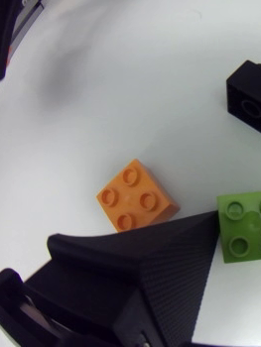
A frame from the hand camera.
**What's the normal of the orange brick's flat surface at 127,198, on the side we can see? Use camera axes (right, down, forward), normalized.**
x=-0.44, y=-0.29, z=-0.85

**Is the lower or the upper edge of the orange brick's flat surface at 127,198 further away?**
upper

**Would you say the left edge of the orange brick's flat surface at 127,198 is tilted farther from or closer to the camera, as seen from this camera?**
farther

